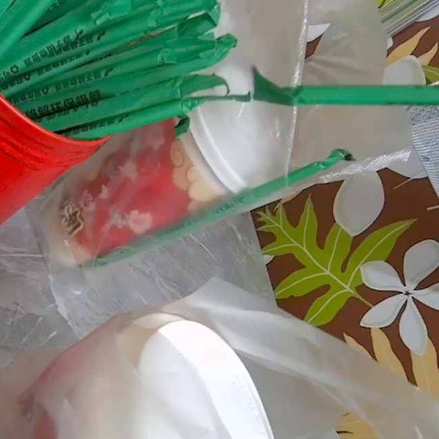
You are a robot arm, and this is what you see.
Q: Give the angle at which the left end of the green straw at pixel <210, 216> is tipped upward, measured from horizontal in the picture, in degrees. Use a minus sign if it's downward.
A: -23
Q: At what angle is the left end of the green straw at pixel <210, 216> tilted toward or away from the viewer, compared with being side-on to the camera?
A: Away by 29 deg.
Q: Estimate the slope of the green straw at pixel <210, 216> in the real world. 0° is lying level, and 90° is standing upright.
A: 84 deg.
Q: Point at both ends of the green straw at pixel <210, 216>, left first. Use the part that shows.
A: <85, 269> and <349, 156>
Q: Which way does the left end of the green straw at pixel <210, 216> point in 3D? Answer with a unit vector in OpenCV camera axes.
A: [-0.84, 0.32, 0.43]
